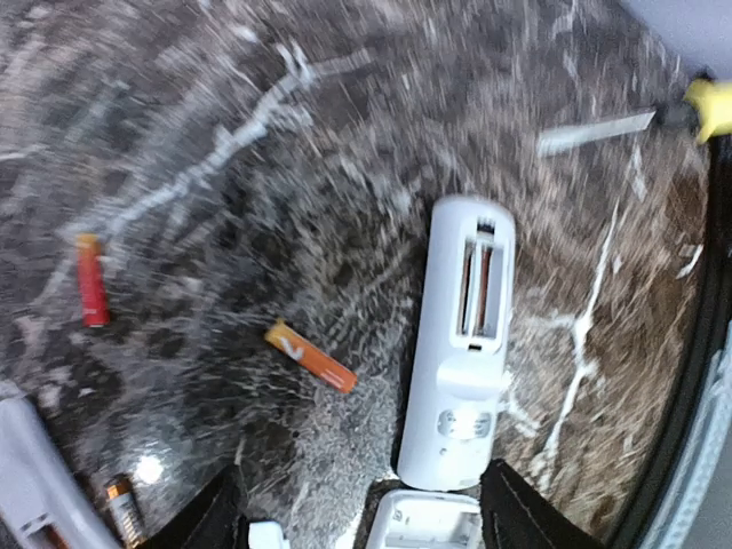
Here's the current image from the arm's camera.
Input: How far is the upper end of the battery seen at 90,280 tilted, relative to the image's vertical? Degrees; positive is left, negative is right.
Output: 7
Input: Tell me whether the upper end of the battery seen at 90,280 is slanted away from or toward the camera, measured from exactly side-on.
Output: away from the camera
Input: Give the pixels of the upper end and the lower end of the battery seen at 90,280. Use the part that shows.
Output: 86,233 and 97,326
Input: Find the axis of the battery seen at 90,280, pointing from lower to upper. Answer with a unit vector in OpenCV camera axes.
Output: [-0.27, -0.95, 0.14]
